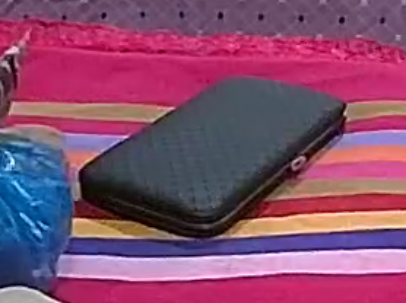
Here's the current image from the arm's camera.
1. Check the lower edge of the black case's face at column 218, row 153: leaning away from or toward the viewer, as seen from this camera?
Toward
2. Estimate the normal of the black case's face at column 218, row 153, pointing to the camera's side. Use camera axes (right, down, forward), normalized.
(0.03, -0.88, -0.47)
